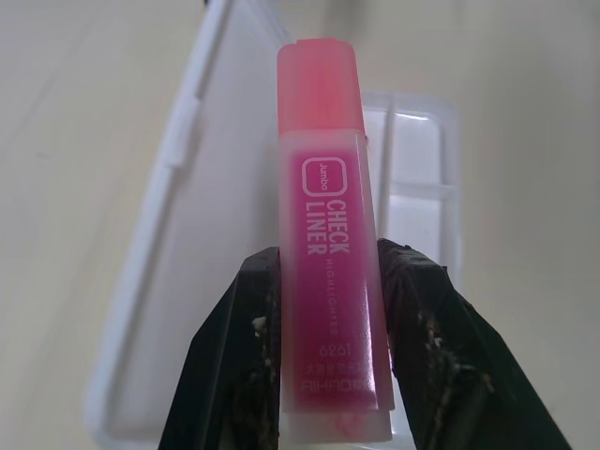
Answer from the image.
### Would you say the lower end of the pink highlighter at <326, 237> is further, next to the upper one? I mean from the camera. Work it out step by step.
Ends: lower <337, 441>; upper <315, 39>
Axis, upper to lower (right, down, forward): (0.03, 0.93, -0.35)
Result: no

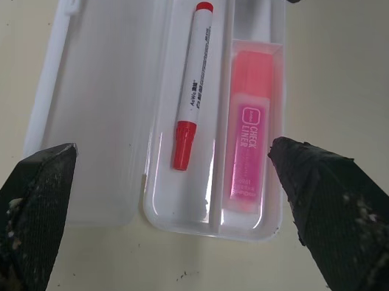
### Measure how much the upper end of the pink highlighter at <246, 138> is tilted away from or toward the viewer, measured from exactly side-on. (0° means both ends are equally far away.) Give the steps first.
Ends: upper <252, 51>; lower <240, 226>
Axis, lower to upper (right, down, forward): (0.11, -0.98, 0.19)
Result: 14 degrees away

